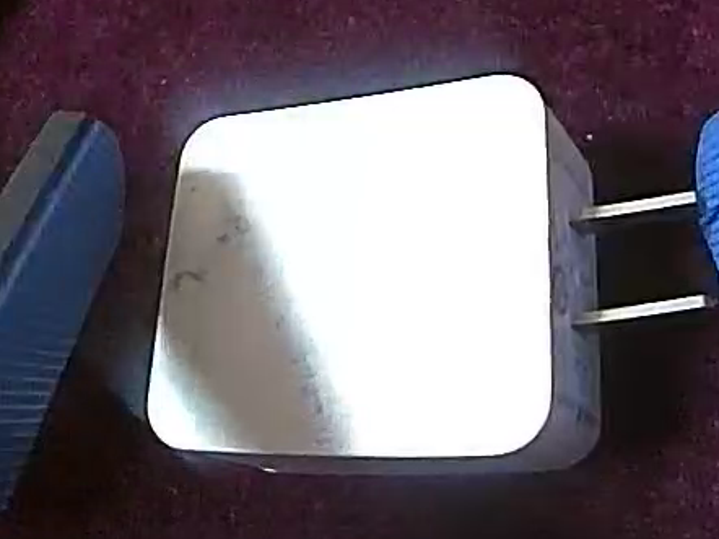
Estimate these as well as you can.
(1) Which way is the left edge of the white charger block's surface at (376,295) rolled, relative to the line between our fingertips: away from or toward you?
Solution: away
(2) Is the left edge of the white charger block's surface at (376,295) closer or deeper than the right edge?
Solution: deeper
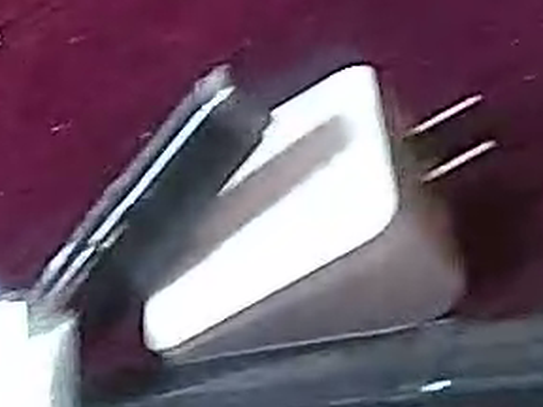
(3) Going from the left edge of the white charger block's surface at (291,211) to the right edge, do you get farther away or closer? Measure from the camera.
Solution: closer
